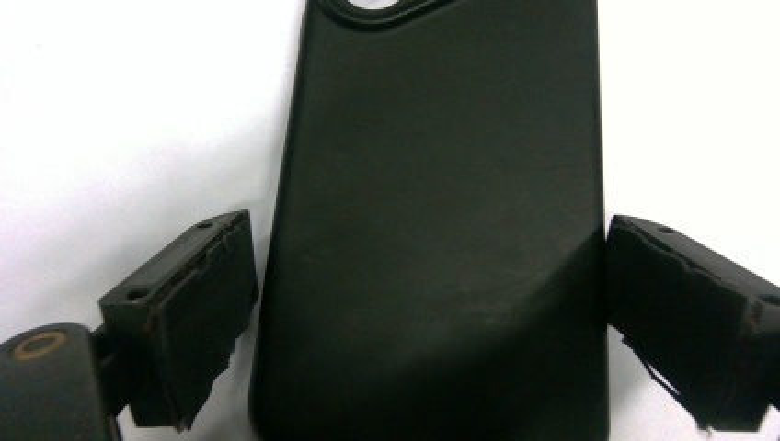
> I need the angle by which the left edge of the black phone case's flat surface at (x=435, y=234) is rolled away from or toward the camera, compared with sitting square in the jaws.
toward the camera by 1 deg
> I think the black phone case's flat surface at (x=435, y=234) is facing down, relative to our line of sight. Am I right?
no
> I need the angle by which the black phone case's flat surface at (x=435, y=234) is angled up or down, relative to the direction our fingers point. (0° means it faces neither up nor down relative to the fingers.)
up by 30 deg
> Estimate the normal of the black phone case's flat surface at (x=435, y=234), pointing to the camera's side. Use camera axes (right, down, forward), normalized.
[0.02, -0.22, -0.98]
